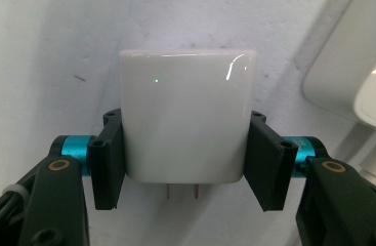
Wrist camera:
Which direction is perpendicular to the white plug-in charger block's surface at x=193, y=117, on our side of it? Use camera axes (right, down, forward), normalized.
[0.07, 0.30, -0.95]
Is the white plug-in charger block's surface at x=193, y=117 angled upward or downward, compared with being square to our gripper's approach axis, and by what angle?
0°
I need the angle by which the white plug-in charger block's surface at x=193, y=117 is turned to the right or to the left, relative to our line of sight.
5° to the right
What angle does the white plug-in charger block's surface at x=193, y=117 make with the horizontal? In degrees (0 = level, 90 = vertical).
1°
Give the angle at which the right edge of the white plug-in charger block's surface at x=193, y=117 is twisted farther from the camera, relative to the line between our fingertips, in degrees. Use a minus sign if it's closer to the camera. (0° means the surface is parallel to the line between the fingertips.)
-2
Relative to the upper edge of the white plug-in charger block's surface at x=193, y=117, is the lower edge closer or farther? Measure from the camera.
Farther
